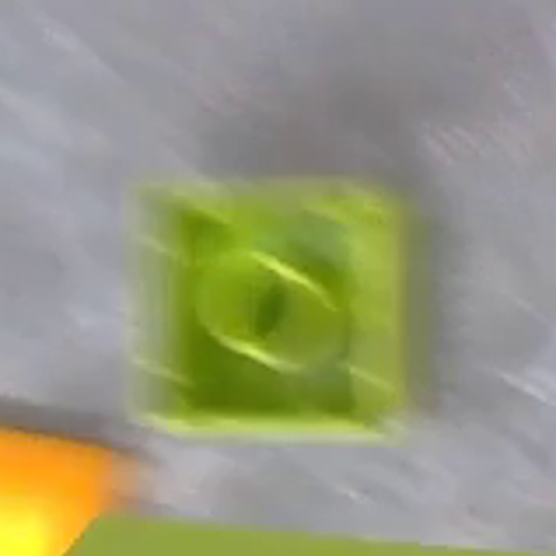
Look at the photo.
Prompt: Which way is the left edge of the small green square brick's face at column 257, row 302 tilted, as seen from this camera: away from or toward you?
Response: away

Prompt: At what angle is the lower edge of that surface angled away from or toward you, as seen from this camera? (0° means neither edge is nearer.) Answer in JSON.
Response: {"direction": "away", "degrees": 4}

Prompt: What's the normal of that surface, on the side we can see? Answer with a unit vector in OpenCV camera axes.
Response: [-0.27, 0.05, -0.96]

